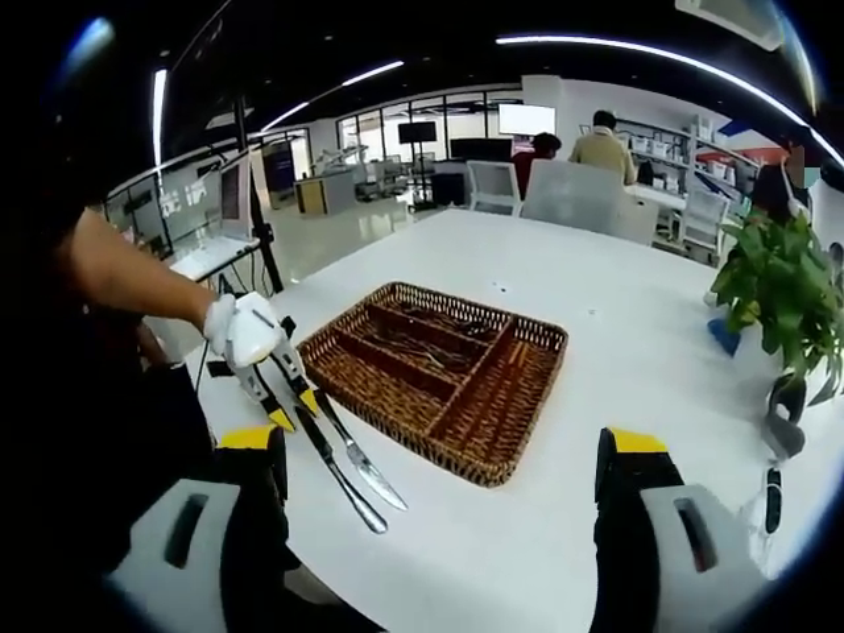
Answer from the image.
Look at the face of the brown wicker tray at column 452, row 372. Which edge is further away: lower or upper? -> Upper.
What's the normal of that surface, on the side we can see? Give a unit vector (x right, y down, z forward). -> x=-0.11, y=-0.80, z=-0.59
